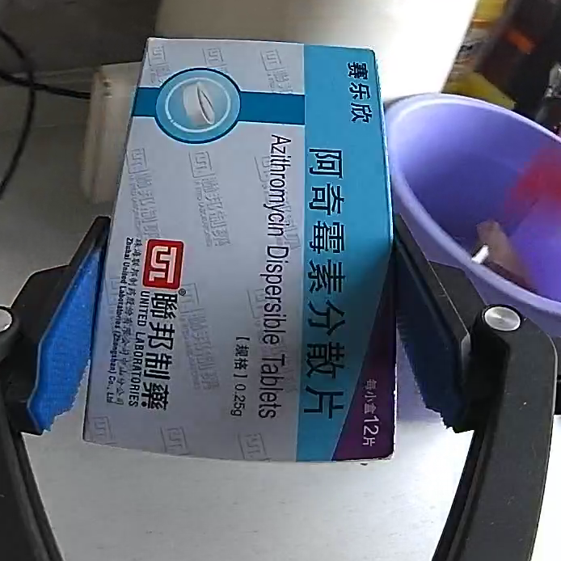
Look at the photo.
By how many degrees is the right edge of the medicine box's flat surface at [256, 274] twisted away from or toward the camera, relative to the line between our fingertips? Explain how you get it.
Normal (right, down, forward): x=0.10, y=-0.19, z=-0.98
Line between the fingertips: x=1.00, y=-0.01, z=0.09
Result: away by 1°
